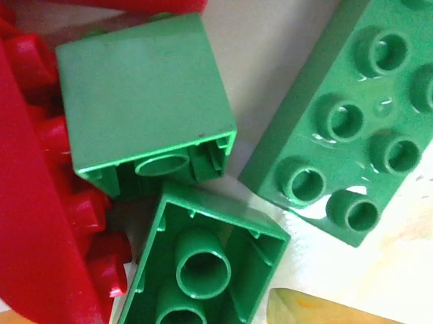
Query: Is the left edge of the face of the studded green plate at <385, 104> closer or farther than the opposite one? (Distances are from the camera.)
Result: closer
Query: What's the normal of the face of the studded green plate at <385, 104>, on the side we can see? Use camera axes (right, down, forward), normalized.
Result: x=0.08, y=0.10, z=-0.99
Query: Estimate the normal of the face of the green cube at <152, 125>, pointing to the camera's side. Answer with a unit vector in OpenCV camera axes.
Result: x=0.11, y=-0.14, z=-0.98
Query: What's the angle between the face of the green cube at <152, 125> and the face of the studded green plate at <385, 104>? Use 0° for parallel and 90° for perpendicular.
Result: 14°
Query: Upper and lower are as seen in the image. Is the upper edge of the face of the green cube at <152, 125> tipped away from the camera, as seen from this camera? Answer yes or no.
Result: yes
